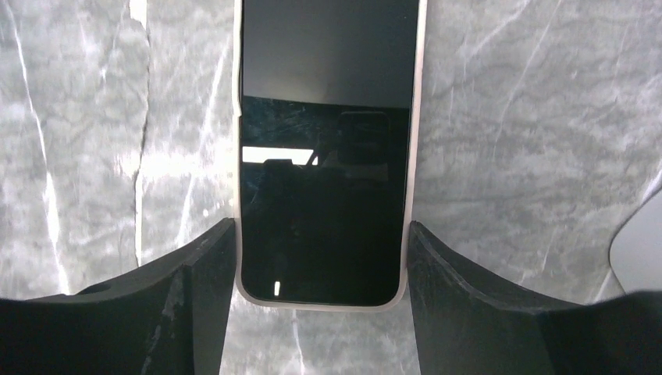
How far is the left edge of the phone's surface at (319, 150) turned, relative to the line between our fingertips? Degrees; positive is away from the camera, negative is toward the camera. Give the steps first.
Normal (right, down, forward): x=-0.02, y=0.11, z=-0.99
Line between the fingertips: x=1.00, y=0.00, z=-0.02
Result: 0
